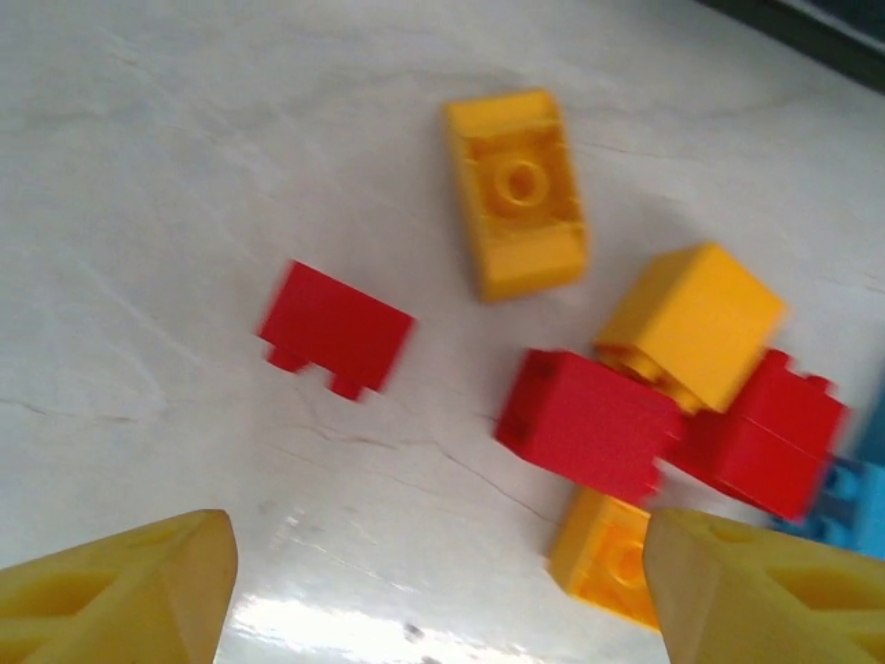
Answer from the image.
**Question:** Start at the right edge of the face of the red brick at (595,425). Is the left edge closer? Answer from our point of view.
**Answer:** yes

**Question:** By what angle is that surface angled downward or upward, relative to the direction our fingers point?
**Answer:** 26° up

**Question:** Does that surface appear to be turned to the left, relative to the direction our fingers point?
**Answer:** no

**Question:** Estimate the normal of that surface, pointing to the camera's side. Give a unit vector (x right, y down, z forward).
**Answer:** [0.16, 0.00, -0.99]

